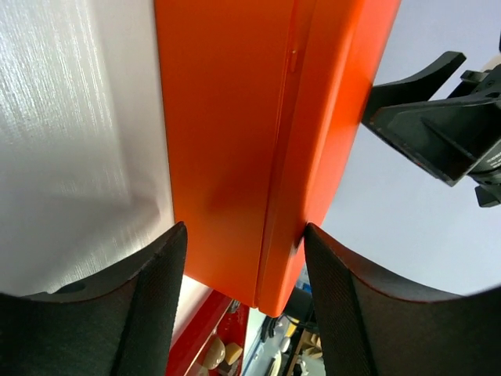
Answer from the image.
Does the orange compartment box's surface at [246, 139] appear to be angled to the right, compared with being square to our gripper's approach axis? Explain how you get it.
Normal (right, down, forward): x=-0.43, y=0.51, z=-0.75
Fingers: x=-0.01, y=-0.77, z=0.64
Result: No.
